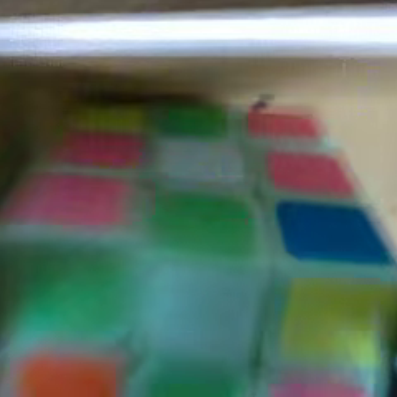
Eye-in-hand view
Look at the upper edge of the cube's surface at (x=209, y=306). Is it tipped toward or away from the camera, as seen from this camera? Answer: Toward
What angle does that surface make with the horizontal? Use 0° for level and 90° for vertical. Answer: 13°
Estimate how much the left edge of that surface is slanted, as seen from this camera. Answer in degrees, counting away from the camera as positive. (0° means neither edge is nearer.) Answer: -5
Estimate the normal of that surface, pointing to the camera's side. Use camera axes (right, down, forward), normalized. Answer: [0.06, 0.19, -0.98]
